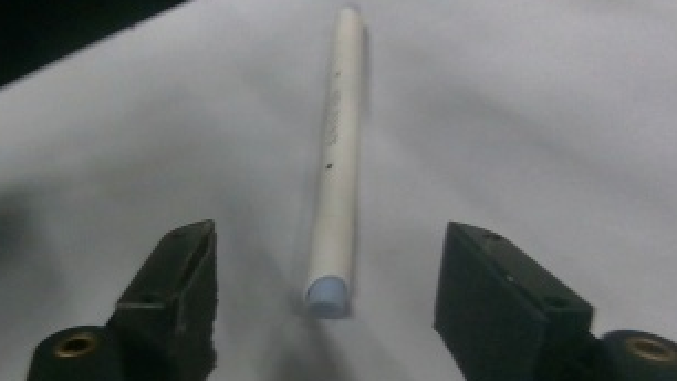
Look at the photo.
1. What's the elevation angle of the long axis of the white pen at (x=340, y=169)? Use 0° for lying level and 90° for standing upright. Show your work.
Ends: upper (x=351, y=7); lower (x=329, y=318)
Axis, lower to upper (right, down, forward): x=0.05, y=-0.76, z=0.65
Up: x=-0.07, y=-0.65, z=-0.76
Result: 0°
